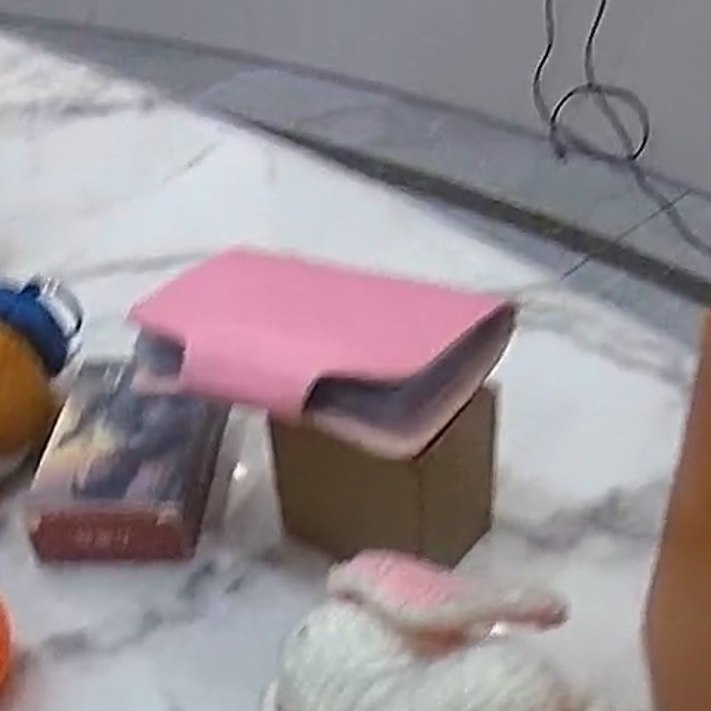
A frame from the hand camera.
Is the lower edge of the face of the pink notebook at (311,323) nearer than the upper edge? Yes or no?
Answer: yes
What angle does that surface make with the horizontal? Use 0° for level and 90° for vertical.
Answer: 7°
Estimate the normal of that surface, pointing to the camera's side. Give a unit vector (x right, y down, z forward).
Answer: (-0.05, -0.88, -0.48)
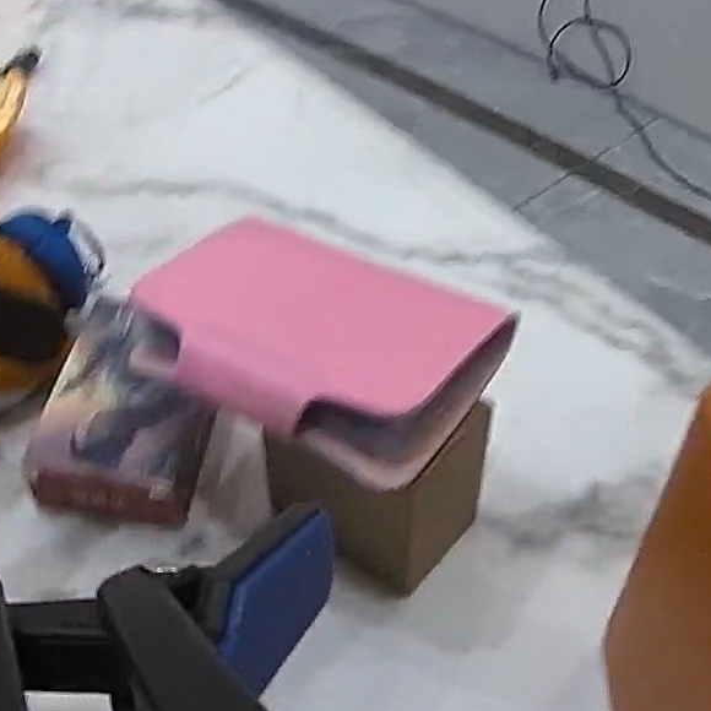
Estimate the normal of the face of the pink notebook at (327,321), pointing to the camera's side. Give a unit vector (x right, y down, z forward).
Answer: (0.01, -0.79, -0.61)
